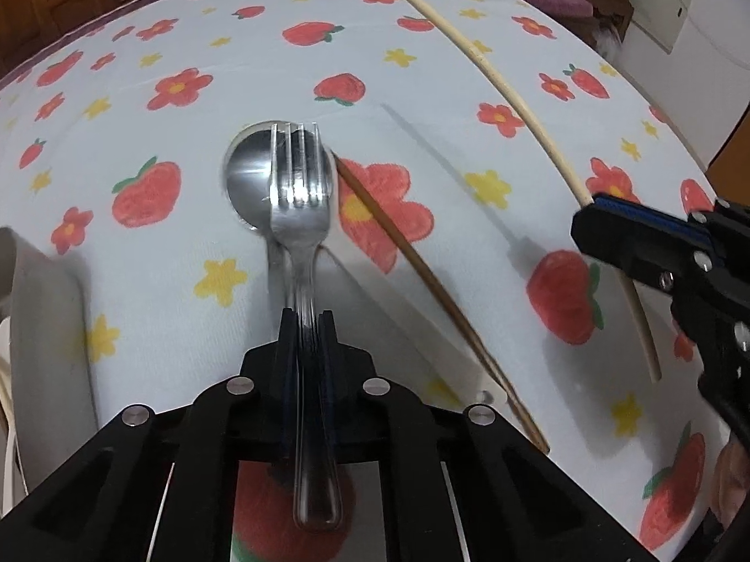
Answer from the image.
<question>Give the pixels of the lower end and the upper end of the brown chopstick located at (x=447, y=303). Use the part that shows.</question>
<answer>(x=547, y=454) and (x=332, y=157)</answer>
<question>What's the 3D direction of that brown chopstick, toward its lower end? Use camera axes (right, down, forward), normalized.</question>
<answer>(0.56, 0.79, -0.27)</answer>
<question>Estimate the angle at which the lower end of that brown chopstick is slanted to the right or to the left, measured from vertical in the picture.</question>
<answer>Right by 36 degrees</answer>
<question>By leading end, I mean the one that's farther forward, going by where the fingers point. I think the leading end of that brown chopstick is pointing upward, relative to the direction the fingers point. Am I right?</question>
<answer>Yes</answer>
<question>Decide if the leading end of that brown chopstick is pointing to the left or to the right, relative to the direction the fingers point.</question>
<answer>Left</answer>
